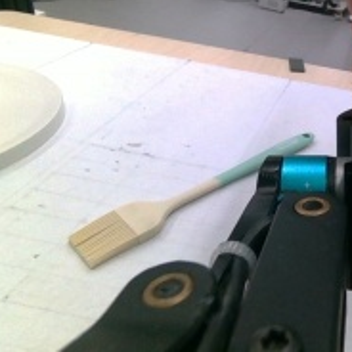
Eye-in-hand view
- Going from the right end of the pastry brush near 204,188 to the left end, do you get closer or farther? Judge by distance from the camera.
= closer
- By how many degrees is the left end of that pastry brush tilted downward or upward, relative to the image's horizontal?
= downward by 27°
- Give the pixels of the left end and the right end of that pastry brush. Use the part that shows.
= 74,255 and 312,133
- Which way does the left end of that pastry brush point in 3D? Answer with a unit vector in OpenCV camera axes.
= [-0.82, 0.38, -0.43]
